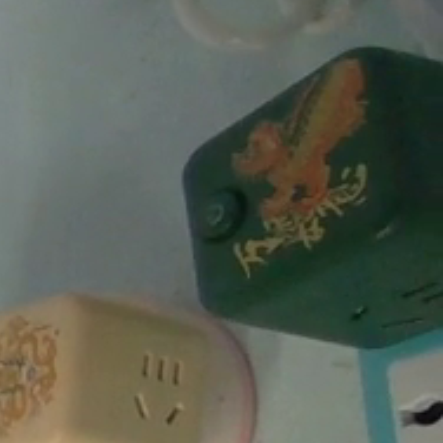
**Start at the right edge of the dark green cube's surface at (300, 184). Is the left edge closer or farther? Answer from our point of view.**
Farther

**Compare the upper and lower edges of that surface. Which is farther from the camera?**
Upper

